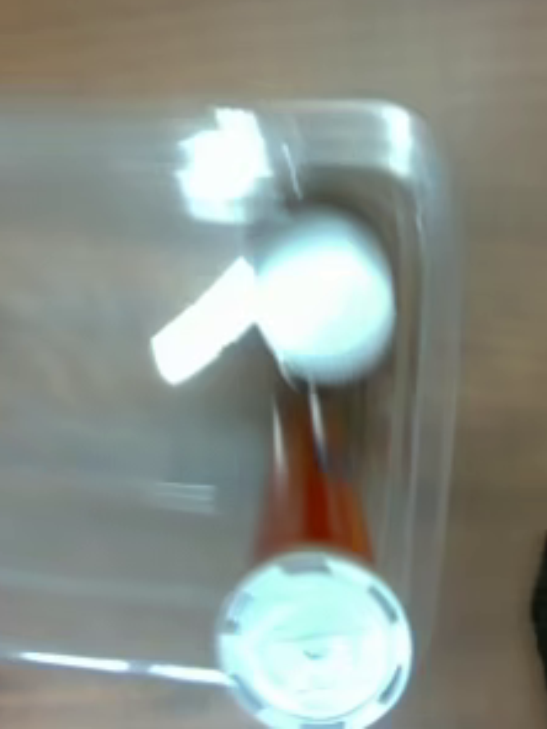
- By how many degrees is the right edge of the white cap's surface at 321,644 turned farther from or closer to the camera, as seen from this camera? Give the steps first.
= Normal (right, down, forward): x=0.01, y=0.07, z=-1.00
Result: 4° farther
